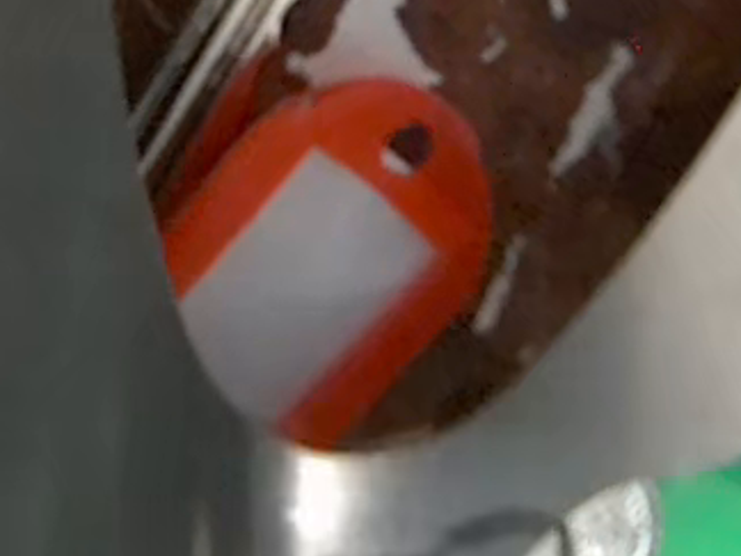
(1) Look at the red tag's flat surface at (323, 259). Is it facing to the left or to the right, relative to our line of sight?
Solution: To the right.
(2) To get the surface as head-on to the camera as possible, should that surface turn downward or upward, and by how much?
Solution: Turn it 27 degrees upward.
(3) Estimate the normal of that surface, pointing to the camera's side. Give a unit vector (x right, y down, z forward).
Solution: [0.16, 0.46, -0.87]
